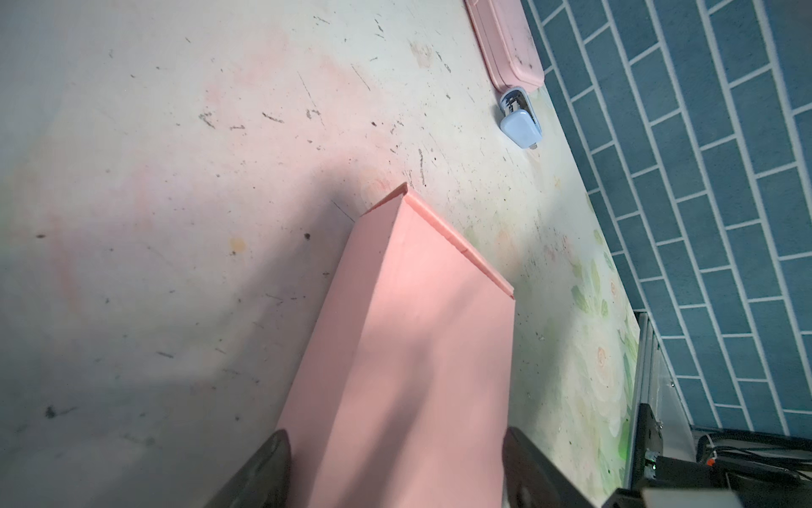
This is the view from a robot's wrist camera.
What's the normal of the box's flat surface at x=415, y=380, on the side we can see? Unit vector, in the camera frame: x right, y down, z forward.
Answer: (0.65, -0.26, -0.71)
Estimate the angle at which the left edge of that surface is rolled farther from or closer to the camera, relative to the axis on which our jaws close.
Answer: closer by 38°
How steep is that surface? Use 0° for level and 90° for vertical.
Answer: 0°
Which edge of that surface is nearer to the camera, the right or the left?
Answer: left
